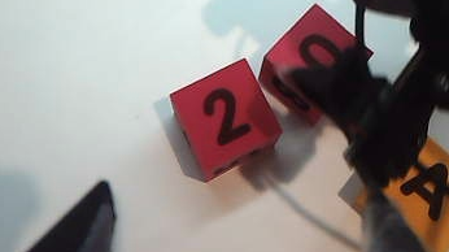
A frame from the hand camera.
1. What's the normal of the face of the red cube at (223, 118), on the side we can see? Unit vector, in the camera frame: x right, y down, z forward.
x=0.03, y=-0.19, z=-0.98
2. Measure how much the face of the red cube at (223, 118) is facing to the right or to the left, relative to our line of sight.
2 degrees right
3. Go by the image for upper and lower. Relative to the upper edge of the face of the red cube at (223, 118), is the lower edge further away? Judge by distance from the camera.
no
